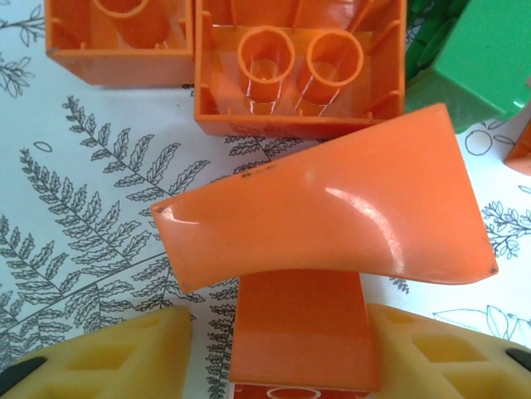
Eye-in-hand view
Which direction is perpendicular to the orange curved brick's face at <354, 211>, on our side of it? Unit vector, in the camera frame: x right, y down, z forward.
[0.00, 0.06, -1.00]
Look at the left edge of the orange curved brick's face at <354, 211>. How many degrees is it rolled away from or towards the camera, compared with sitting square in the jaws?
towards by 1°
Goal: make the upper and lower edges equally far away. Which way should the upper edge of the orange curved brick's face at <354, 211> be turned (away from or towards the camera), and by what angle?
turn it away from the camera by 5°
